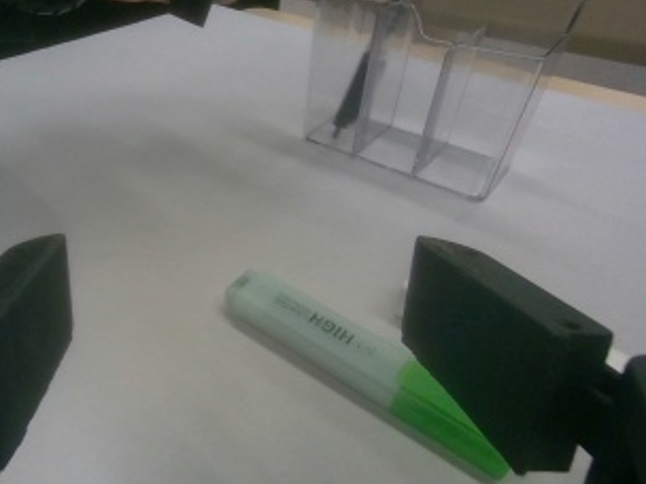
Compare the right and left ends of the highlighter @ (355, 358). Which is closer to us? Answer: right
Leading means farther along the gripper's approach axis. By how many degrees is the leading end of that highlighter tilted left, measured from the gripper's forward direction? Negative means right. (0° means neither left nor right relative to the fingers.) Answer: 47
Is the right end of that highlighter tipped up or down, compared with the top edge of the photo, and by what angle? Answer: down by 33°
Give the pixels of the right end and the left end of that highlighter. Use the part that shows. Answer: (514, 460) and (233, 279)
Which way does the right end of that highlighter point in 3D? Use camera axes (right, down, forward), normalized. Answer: [0.83, 0.44, -0.33]
